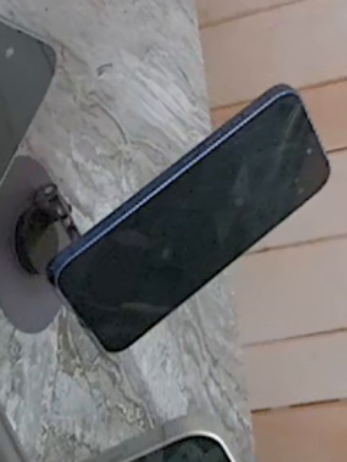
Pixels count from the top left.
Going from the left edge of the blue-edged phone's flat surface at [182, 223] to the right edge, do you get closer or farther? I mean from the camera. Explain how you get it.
Normal (right, down, forward): [0.44, 0.55, -0.71]
Result: farther
